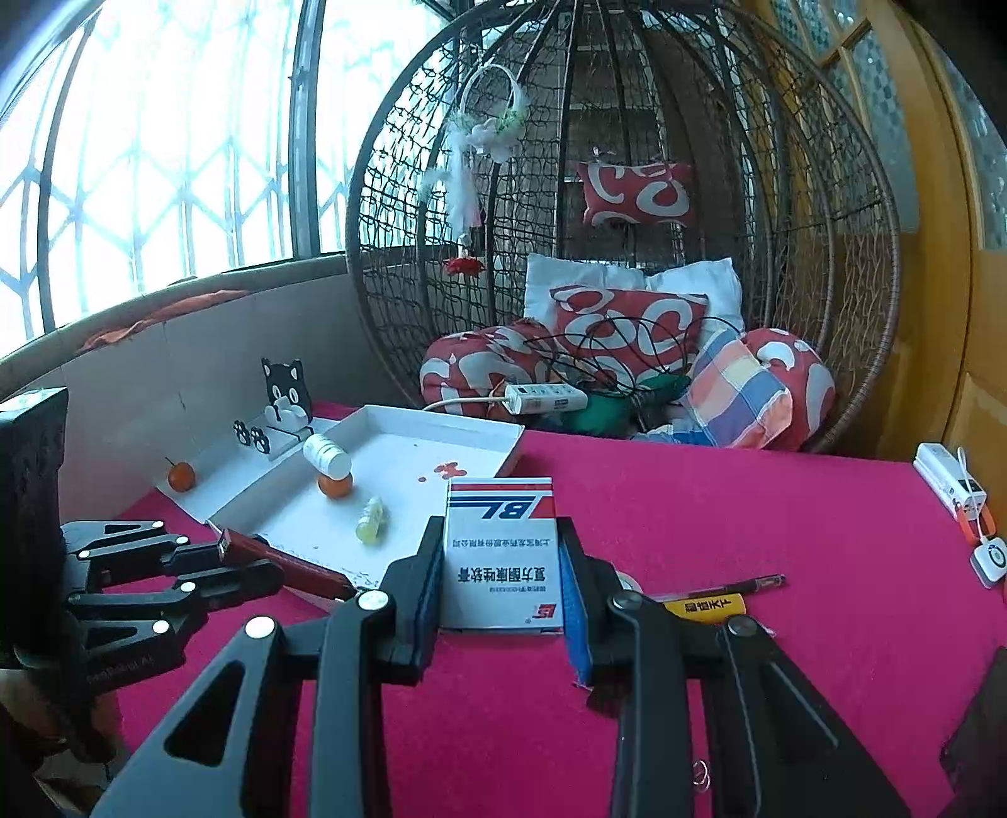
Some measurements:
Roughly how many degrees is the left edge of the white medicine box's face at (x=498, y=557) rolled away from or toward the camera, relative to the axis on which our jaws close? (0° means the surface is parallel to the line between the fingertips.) Away from the camera by 2 deg
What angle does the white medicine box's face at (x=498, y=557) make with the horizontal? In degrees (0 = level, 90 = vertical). 24 deg
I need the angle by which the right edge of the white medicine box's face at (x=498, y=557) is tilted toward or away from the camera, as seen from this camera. Toward the camera by 2 deg
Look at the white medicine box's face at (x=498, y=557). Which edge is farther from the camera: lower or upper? The upper edge
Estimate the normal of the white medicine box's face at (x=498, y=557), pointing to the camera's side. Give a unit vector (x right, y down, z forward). (-0.03, -0.66, -0.75)
